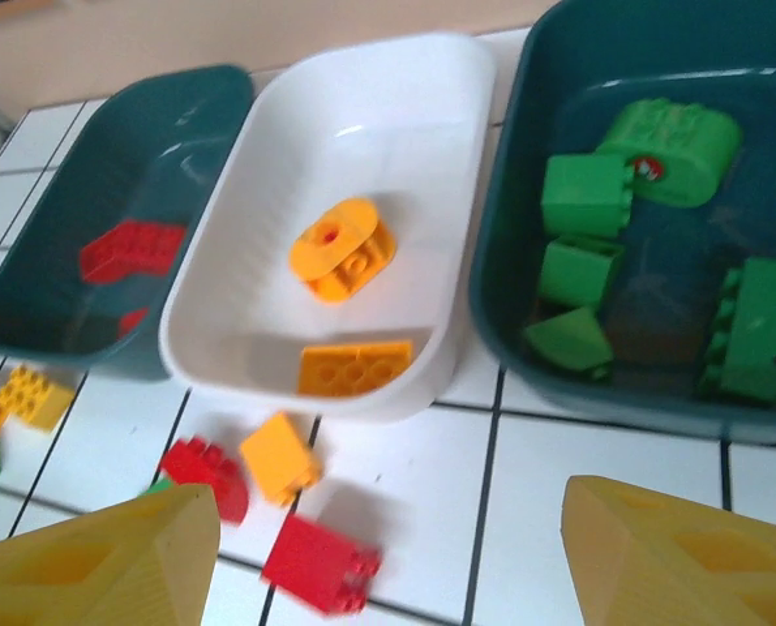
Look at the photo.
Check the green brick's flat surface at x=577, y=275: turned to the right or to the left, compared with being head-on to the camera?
To the left
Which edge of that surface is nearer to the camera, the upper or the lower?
The upper edge
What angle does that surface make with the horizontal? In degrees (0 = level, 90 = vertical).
42°
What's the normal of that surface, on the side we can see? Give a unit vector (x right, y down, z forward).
x=-0.53, y=0.25, z=-0.81
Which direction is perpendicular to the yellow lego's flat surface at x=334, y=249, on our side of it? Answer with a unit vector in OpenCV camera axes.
x=-0.32, y=-0.42, z=-0.85
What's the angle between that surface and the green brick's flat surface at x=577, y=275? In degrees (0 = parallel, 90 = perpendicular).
42°
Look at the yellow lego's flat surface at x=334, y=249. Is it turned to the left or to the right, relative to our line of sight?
To the left
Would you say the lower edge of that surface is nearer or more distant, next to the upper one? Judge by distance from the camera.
Nearer
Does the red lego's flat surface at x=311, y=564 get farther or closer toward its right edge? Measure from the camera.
Closer
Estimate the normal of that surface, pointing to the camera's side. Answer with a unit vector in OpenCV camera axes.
x=-0.30, y=-0.44, z=-0.85
